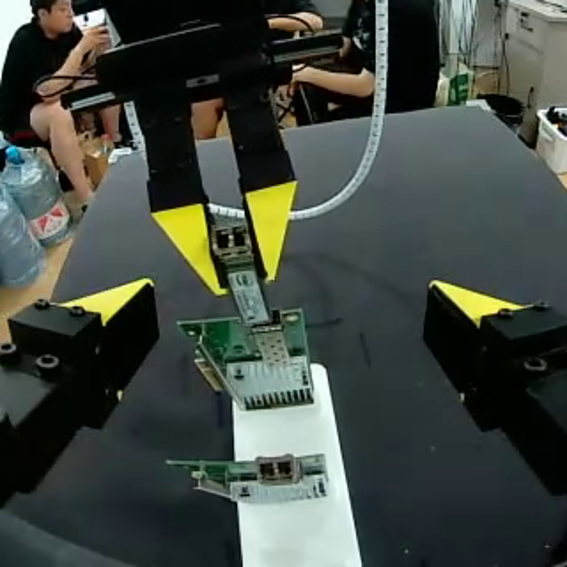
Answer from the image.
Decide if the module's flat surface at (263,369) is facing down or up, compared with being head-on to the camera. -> down
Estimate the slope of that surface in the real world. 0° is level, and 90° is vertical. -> 89°
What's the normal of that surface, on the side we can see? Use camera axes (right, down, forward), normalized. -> x=0.13, y=0.78, z=-0.61
